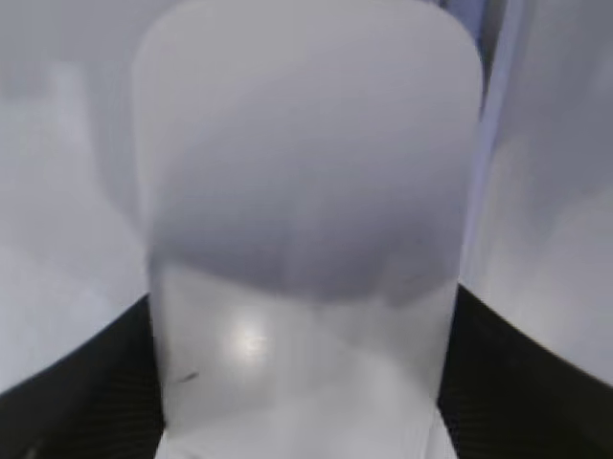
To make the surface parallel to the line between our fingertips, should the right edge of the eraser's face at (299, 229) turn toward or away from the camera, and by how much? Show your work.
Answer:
Normal (right, down, forward): [0.04, 0.36, -0.93]
Line between the fingertips: [1.00, -0.01, 0.02]
Result: Turn it toward the camera by 1 deg.
